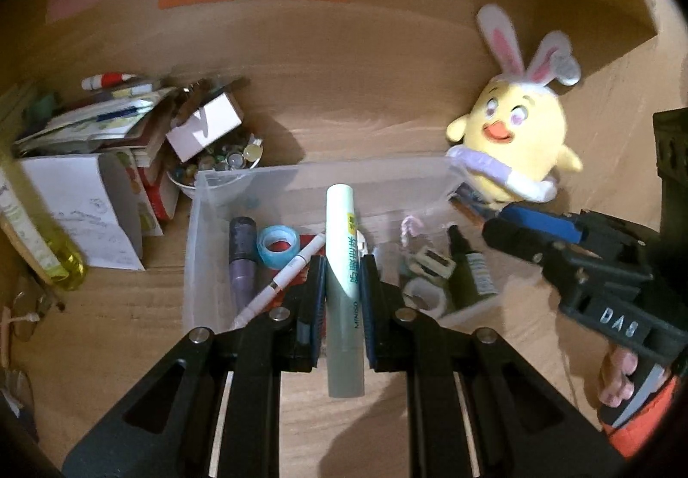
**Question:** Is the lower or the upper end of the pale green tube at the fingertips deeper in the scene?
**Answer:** The upper end

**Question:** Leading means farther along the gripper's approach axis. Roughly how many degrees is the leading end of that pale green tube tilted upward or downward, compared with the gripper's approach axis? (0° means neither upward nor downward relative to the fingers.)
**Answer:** Upward by 42°

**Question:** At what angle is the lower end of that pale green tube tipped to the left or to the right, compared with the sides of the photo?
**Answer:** To the right by 1°

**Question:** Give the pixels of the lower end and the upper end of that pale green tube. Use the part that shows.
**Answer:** (345, 397) and (340, 184)

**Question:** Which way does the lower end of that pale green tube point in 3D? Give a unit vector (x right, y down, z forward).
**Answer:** (0.02, 0.91, -0.41)

